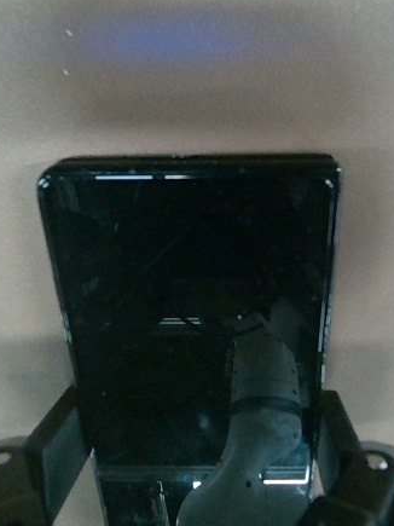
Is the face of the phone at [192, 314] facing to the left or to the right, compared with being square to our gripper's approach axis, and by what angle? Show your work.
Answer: Normal (right, down, forward): (-0.07, 0.44, -0.90)
Fingers: (0.08, -0.17, 0.98)
Result: 0 degrees.
